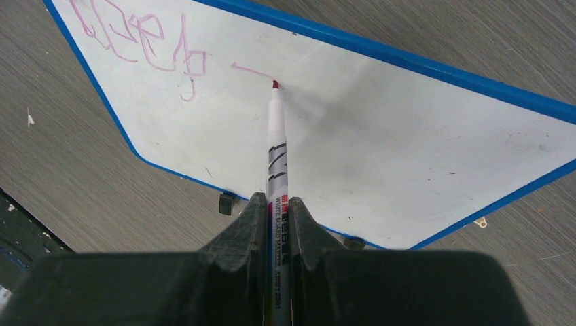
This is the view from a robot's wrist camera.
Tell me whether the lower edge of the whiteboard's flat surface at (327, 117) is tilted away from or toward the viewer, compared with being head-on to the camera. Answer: away
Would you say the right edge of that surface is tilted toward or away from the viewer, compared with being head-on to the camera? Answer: toward
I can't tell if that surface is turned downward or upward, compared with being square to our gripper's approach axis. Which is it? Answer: down
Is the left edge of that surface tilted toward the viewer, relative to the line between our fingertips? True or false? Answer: false
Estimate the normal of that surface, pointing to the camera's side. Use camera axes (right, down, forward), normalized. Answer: x=-0.31, y=0.81, z=-0.50
